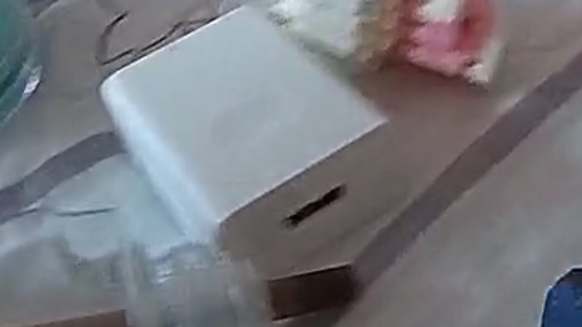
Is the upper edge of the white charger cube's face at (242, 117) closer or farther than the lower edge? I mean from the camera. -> farther
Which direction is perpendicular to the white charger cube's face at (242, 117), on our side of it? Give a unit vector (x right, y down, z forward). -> x=-0.14, y=-0.67, z=-0.73
